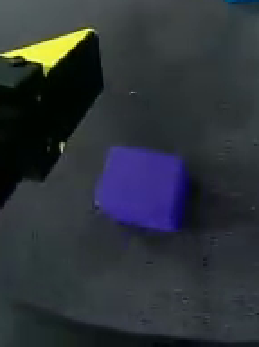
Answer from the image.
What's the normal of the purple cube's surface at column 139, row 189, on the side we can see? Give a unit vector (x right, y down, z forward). [-0.20, -0.30, -0.93]
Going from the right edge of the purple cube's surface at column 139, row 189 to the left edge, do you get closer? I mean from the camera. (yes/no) No
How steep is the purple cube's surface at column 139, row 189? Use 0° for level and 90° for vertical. 2 deg
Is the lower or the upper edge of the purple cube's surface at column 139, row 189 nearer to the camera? Lower
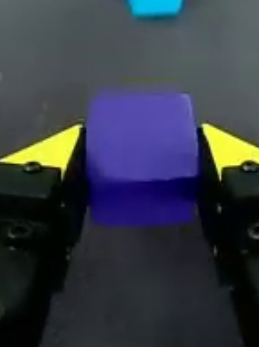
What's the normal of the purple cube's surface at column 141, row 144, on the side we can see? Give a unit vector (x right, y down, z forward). [0.04, -0.38, -0.92]
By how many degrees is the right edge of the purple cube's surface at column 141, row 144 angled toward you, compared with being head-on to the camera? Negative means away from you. -4
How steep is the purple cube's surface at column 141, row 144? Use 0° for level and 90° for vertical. 9 deg
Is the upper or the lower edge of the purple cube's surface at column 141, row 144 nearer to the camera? Lower
